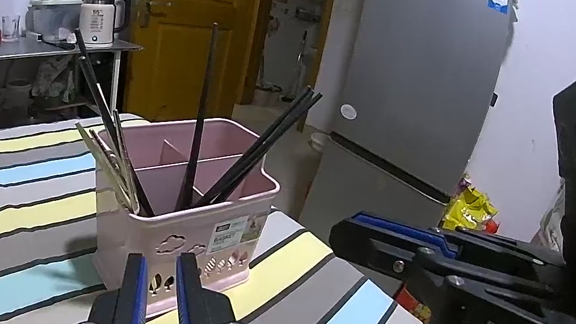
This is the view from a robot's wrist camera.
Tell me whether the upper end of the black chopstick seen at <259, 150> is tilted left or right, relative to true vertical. Right.
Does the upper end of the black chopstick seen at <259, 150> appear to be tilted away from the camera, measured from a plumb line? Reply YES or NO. YES
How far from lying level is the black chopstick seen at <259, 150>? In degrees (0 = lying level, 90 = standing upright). 55 degrees.
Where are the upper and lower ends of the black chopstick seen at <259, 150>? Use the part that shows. <316, 88> and <200, 211>
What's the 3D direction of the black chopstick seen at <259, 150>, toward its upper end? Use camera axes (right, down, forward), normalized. (0.69, -0.72, 0.03)
